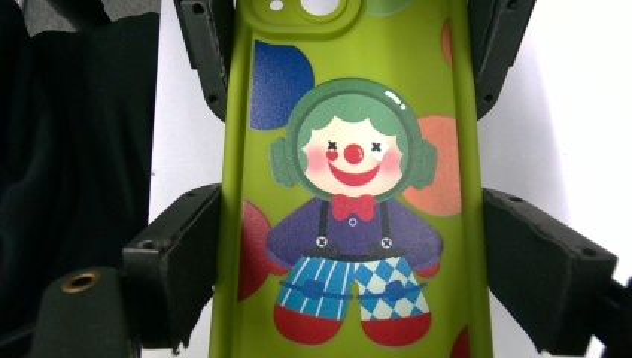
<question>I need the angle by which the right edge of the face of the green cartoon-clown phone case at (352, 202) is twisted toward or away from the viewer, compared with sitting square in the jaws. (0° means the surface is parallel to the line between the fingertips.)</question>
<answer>toward by 1 degree</answer>
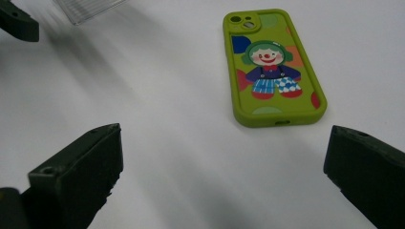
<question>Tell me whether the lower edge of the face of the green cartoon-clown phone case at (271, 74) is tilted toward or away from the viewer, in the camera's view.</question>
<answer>toward</answer>
